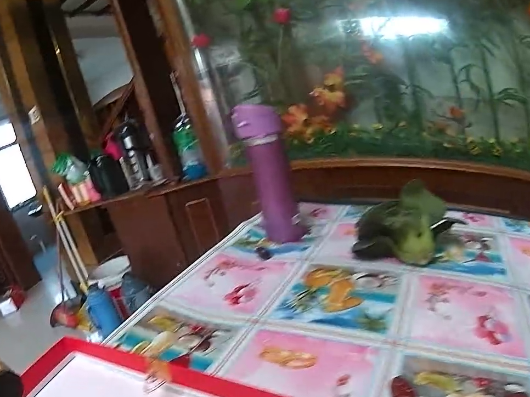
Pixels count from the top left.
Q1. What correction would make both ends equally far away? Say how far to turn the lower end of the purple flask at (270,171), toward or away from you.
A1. Turn it 10° toward me

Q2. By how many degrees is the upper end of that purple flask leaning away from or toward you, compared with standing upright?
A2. 0°

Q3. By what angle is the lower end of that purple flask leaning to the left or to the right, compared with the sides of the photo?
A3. 12° right

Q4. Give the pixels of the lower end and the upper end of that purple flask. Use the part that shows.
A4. (284,242) and (253,101)

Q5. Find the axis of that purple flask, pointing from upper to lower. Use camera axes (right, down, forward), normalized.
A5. [0.19, 0.95, 0.24]

